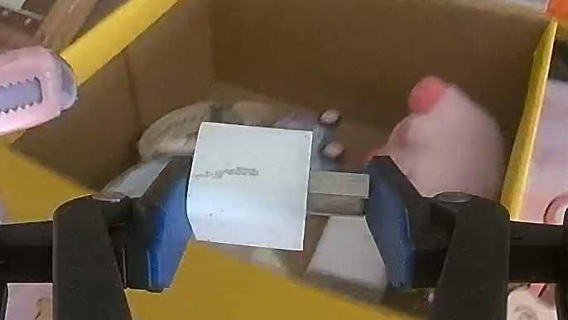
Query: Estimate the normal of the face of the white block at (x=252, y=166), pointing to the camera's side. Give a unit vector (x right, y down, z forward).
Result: [-0.13, -0.54, -0.83]
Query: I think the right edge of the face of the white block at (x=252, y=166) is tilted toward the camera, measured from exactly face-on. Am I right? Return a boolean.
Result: true
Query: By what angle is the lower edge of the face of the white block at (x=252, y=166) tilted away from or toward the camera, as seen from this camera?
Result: 33 degrees toward
